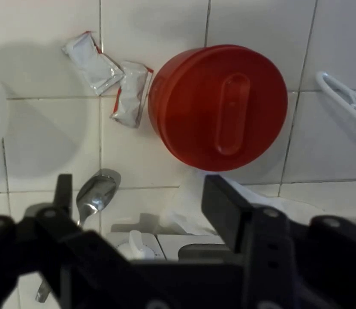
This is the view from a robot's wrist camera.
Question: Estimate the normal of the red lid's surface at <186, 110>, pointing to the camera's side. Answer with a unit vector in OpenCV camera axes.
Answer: x=0.26, y=0.30, z=-0.92

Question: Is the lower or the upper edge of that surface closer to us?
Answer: The upper edge.

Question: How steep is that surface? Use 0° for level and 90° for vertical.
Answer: 3°.

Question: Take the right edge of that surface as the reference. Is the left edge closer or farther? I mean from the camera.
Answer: Closer.

